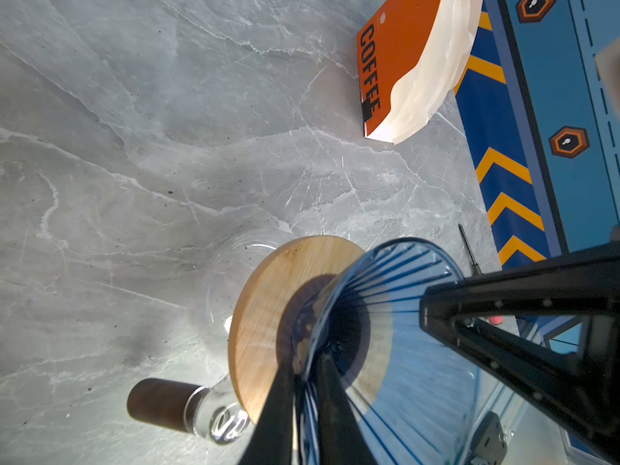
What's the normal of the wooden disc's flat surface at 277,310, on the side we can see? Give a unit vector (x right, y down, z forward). x=0.50, y=-0.06, z=-0.86
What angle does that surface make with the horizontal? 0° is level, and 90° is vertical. 2 deg
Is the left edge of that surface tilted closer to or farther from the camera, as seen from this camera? Closer to the camera
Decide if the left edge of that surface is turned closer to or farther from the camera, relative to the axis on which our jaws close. Closer to the camera
